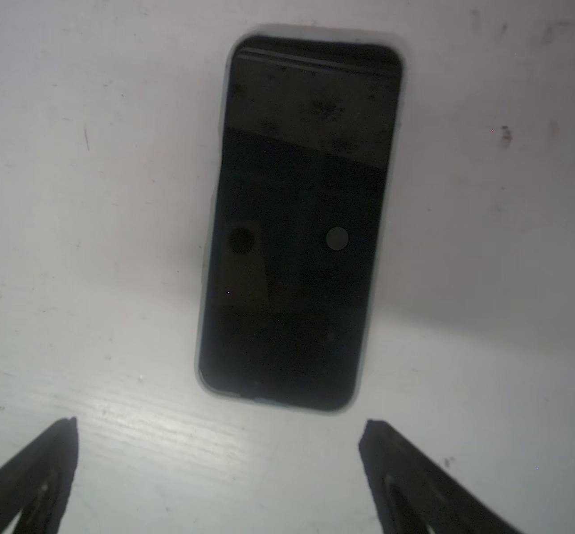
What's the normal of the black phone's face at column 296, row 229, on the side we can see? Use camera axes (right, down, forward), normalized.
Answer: x=0.13, y=0.10, z=-0.99
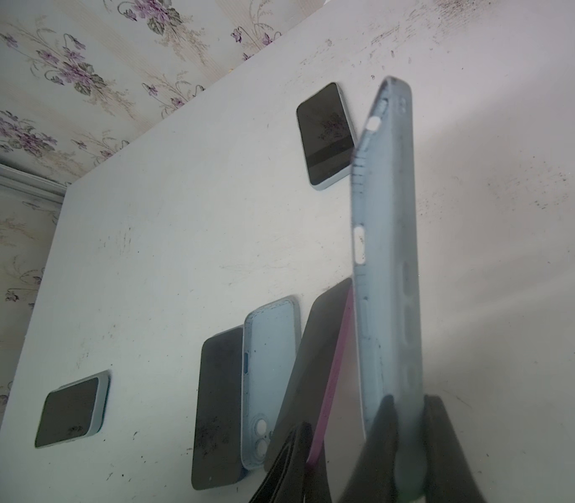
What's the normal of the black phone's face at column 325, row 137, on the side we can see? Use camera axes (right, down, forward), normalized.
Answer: x=-0.69, y=-0.29, z=-0.66
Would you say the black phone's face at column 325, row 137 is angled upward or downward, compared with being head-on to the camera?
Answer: upward
